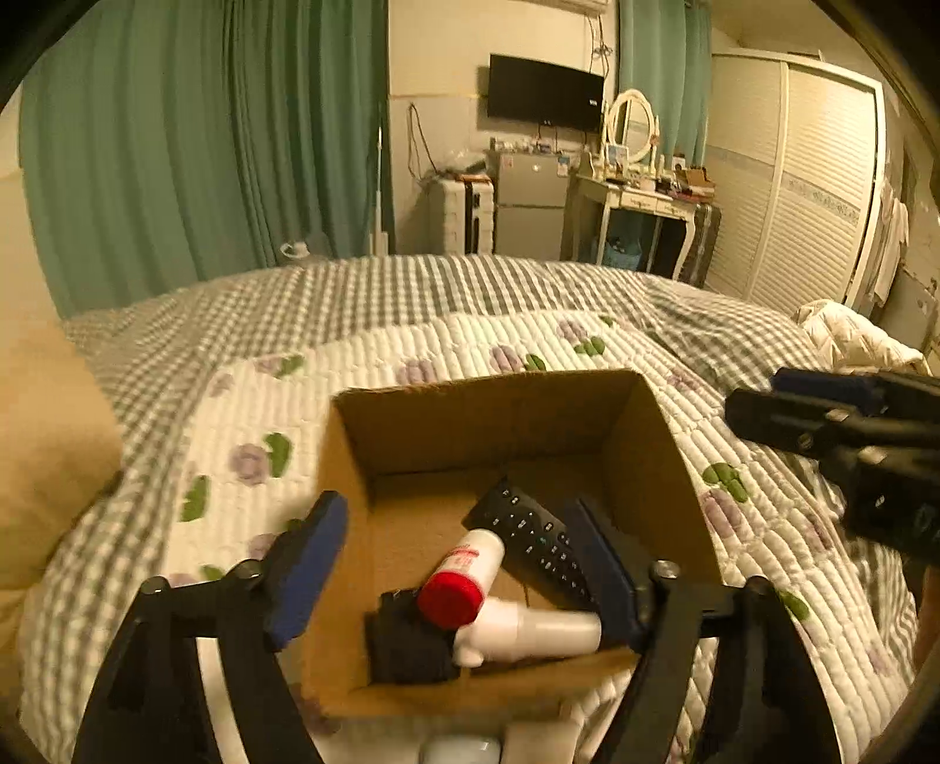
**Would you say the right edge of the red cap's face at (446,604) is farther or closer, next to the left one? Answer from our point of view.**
closer

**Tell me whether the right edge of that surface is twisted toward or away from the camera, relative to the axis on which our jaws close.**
toward

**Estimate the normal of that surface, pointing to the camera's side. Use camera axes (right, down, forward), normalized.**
(-0.25, 0.00, -0.97)

